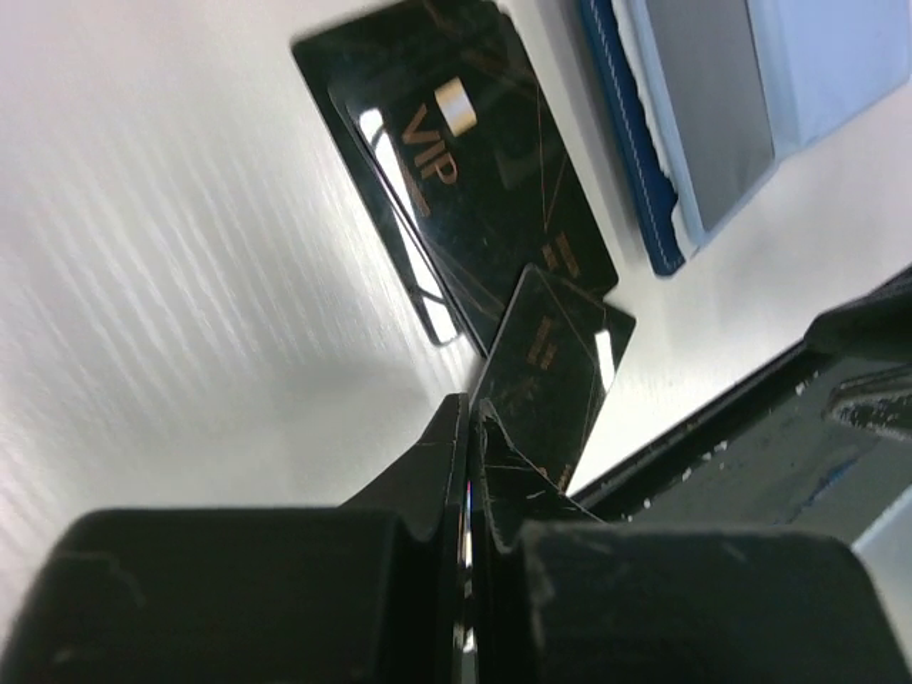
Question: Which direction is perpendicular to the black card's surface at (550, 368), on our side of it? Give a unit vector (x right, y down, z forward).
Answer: x=0.47, y=0.22, z=-0.86

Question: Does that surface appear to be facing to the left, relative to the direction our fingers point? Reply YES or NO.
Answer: NO

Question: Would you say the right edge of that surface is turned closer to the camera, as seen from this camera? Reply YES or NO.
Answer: NO

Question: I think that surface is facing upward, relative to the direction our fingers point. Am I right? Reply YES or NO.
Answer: YES

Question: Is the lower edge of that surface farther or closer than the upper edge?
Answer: farther

